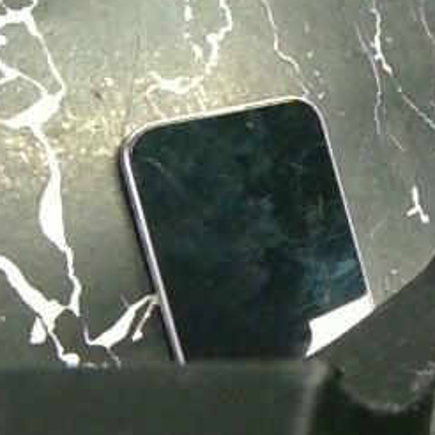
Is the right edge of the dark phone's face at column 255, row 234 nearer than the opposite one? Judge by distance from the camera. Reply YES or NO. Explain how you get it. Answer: Normal (right, down, forward): (0.25, -0.06, -0.97)
Result: NO
